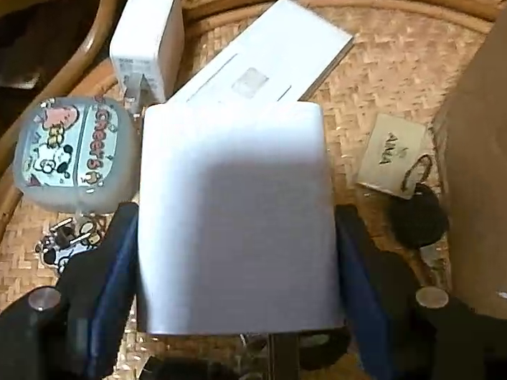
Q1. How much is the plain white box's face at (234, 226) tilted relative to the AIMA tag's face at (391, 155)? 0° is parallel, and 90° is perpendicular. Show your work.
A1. Normal (right, down, forward): [0.02, -0.25, -0.97]
Other normal: [-0.10, -0.51, -0.85]
Result: 18 degrees

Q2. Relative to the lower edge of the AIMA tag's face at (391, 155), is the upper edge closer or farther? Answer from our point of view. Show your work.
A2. Normal (right, down, forward): [-0.10, -0.51, -0.85]
Result: farther

